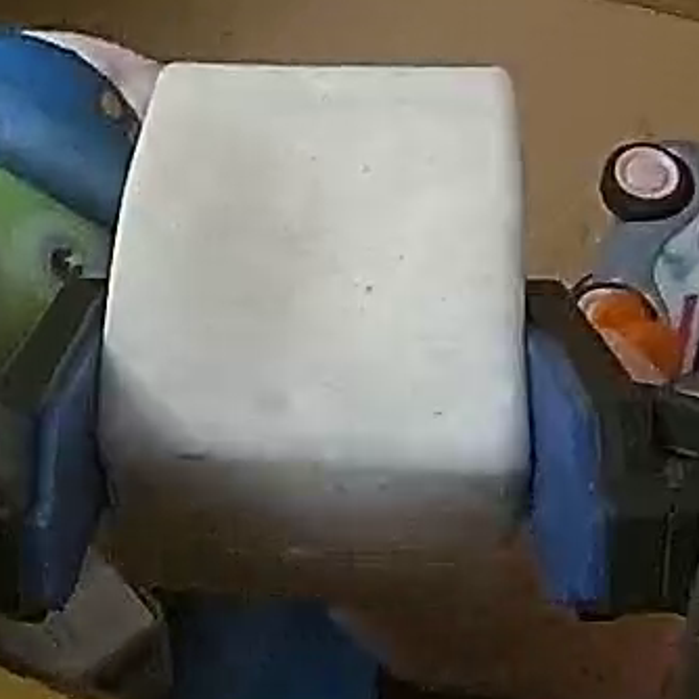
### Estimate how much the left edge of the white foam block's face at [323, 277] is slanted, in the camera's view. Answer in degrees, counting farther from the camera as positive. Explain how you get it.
Normal (right, down, forward): [0.03, -0.43, -0.90]
Result: -1

